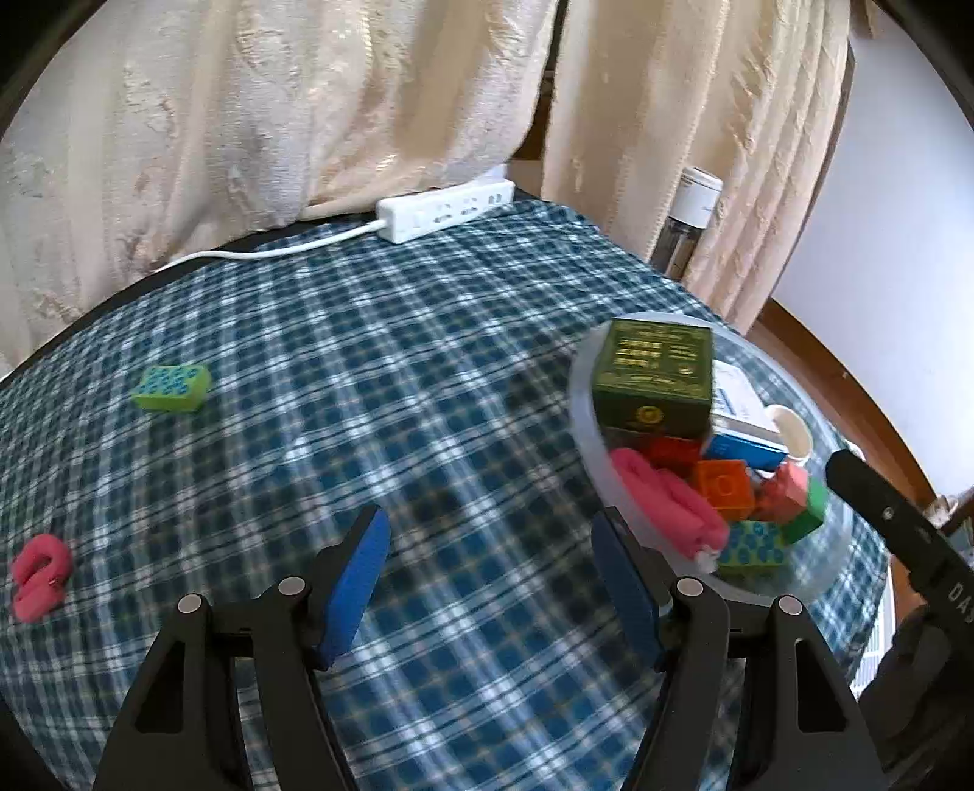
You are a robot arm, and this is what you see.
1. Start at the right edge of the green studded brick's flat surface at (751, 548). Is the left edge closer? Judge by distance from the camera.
Yes.
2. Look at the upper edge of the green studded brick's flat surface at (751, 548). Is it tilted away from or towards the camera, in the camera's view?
Away.
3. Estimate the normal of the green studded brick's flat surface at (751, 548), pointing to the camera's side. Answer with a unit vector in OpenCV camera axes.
x=0.11, y=-0.66, z=-0.74
